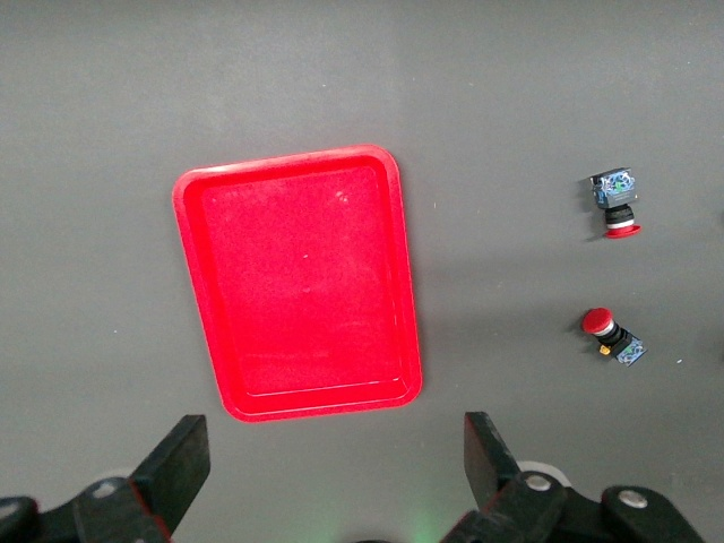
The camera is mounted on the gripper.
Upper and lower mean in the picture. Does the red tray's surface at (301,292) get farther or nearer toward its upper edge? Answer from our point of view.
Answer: nearer
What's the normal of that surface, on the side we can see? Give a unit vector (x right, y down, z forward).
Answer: [-0.02, 0.25, -0.97]
